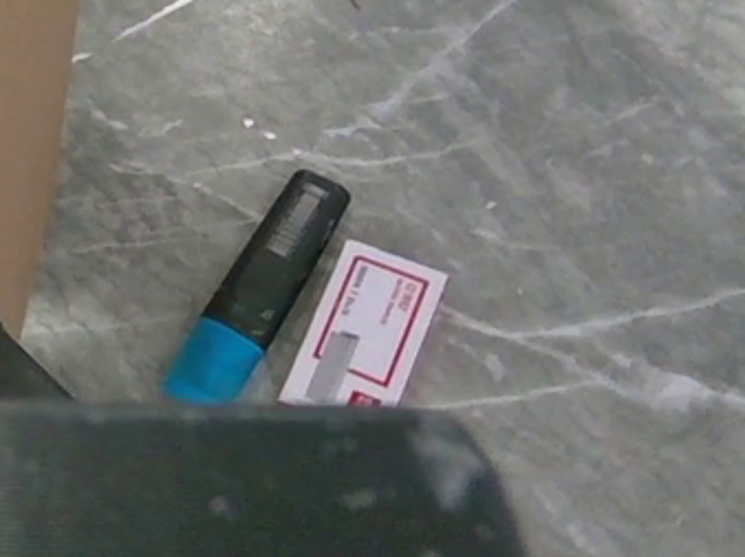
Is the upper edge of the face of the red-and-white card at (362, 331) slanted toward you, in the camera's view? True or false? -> false
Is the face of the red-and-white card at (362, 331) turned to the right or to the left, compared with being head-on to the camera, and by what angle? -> to the right by 5 deg
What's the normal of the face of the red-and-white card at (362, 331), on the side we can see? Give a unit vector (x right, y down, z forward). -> [0.09, -0.31, -0.95]
